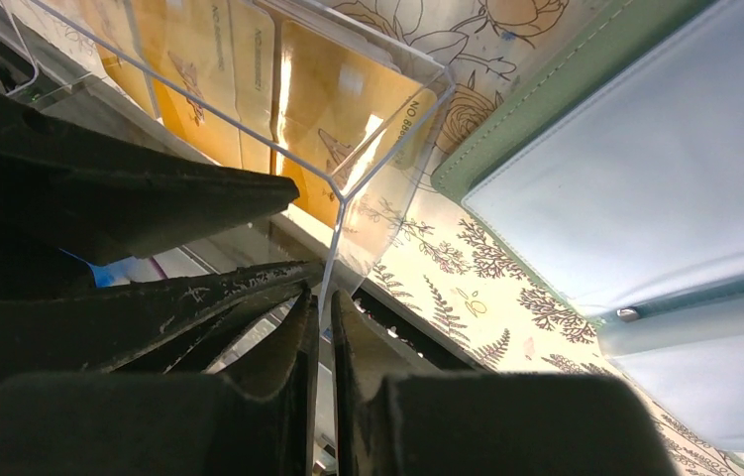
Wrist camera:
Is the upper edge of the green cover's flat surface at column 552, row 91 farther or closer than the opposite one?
Closer

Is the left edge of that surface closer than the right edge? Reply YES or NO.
NO

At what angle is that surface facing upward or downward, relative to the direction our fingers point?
Downward by 2 degrees

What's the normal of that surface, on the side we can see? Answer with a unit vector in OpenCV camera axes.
x=-0.52, y=0.64, z=-0.57

